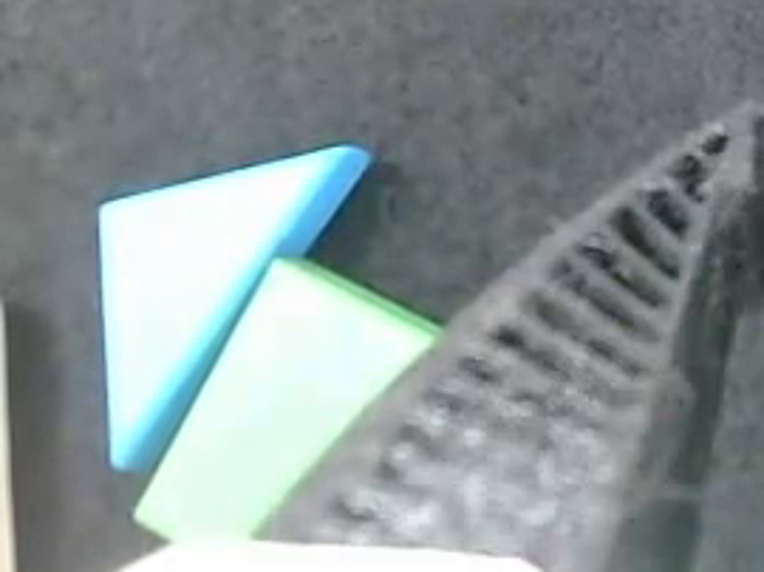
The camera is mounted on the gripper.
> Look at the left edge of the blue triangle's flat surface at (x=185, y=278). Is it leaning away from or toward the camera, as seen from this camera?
away
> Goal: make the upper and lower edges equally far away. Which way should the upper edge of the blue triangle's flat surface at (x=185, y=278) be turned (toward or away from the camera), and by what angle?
turn it 3° toward the camera
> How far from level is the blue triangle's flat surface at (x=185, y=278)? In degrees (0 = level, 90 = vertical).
1°
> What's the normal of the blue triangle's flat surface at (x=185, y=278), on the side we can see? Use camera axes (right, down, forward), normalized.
(-0.42, -0.03, -0.91)
